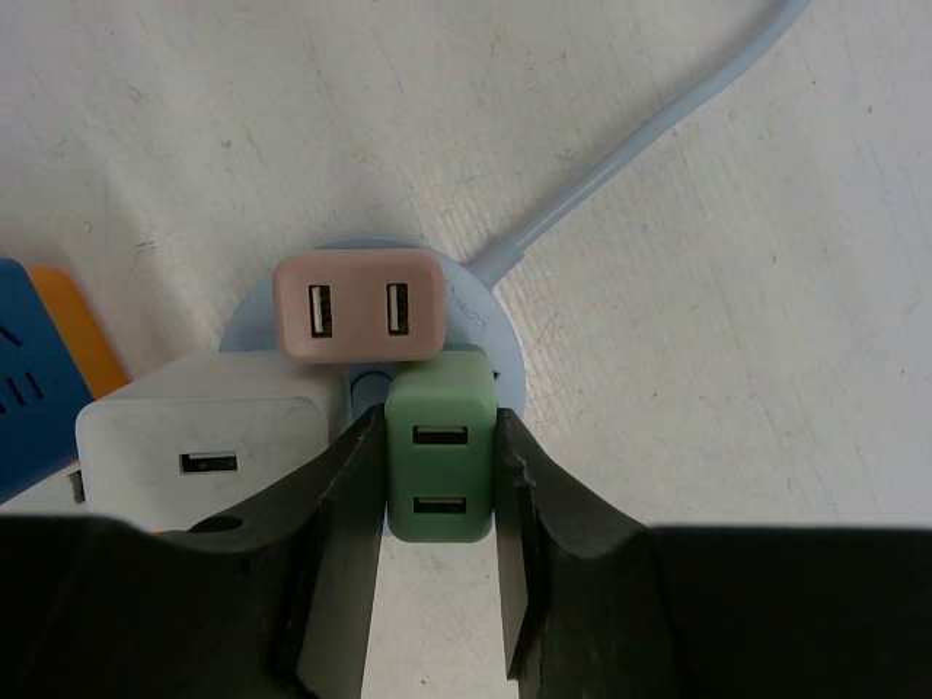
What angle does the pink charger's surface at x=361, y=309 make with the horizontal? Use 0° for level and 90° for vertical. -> 1°
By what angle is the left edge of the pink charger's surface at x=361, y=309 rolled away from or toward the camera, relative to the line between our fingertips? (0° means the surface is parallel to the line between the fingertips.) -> Toward the camera by 6°
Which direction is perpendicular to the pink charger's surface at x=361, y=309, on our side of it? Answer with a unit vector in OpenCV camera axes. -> [0.10, 0.14, -0.98]
